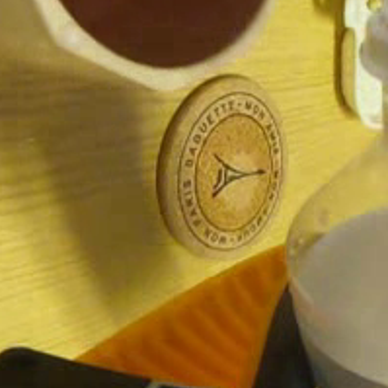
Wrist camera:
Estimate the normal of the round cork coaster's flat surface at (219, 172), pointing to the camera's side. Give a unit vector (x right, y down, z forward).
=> x=0.75, y=0.15, z=-0.64
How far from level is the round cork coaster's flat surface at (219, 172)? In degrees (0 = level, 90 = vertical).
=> 1 degree
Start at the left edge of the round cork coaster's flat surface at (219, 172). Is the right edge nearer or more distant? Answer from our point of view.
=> More distant
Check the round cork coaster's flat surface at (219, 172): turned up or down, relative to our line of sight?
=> Down
